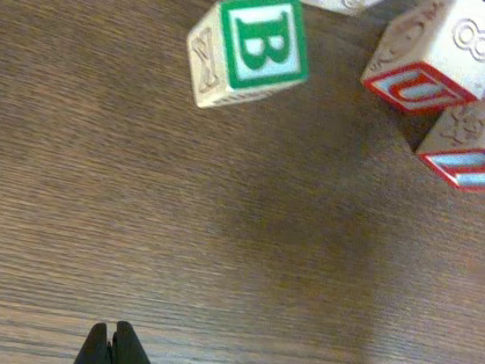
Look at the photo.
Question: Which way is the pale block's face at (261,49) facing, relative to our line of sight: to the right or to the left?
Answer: right

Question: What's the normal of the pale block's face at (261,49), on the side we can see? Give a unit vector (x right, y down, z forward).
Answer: (0.44, 0.01, -0.90)

